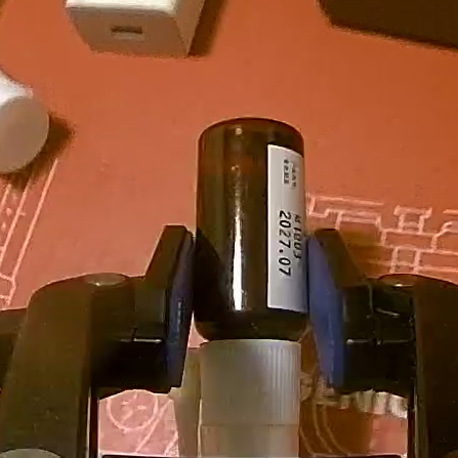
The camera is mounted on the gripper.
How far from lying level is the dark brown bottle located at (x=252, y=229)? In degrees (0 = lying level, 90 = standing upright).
5 deg

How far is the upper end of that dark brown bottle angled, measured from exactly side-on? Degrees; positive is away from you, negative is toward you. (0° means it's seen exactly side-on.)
27

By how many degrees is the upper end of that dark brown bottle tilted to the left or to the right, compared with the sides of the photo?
right by 1 deg

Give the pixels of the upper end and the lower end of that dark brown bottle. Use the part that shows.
(x=253, y=118) and (x=250, y=339)

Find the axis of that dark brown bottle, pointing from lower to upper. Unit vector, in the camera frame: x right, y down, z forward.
x=0.03, y=-0.89, z=0.45

